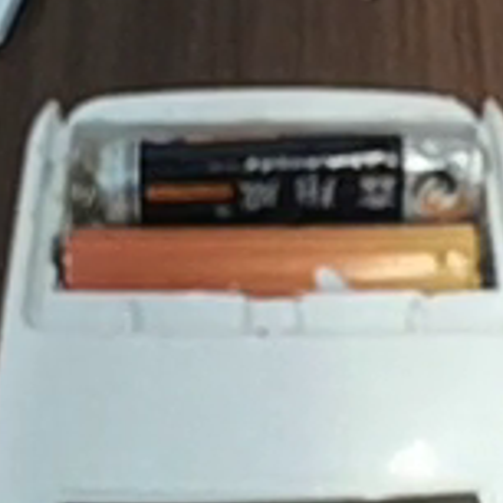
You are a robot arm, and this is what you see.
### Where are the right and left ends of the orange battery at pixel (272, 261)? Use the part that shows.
(481, 255) and (63, 263)

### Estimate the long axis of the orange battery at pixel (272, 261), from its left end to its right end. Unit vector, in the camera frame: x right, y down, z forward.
[1.00, -0.02, 0.01]

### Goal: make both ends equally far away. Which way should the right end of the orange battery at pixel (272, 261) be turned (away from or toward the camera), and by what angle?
Turn it 2° toward the camera

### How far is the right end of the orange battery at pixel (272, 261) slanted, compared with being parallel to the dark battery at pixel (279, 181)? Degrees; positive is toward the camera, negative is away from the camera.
-2

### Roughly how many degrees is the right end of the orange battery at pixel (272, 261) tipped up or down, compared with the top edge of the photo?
1° up

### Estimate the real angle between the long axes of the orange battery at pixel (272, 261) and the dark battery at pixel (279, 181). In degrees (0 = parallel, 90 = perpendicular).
2°

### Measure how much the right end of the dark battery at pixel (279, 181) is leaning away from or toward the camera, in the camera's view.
0°

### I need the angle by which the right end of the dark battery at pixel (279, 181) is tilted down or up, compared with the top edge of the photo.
1° up

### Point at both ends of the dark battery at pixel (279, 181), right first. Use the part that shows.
(484, 177) and (74, 184)

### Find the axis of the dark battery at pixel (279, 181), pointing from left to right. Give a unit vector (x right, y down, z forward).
[1.00, -0.01, -0.03]

